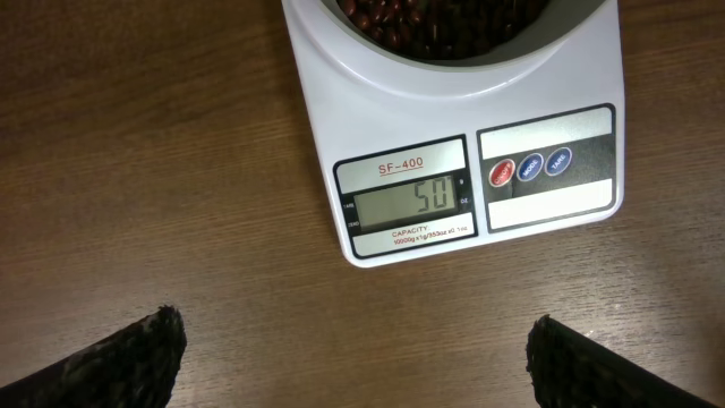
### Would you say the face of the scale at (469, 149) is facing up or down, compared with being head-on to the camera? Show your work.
Normal (right, down, forward): x=0.00, y=0.28, z=-0.96
Result: Down.

